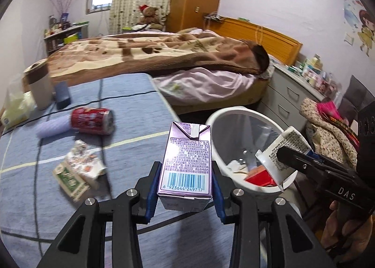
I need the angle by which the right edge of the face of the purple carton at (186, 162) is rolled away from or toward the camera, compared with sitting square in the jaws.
1 degree toward the camera
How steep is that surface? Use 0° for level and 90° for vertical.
8 degrees
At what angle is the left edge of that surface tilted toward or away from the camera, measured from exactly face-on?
0 degrees
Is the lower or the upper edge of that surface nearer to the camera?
the lower edge
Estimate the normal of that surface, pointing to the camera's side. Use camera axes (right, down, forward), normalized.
[0.01, -0.66, -0.75]
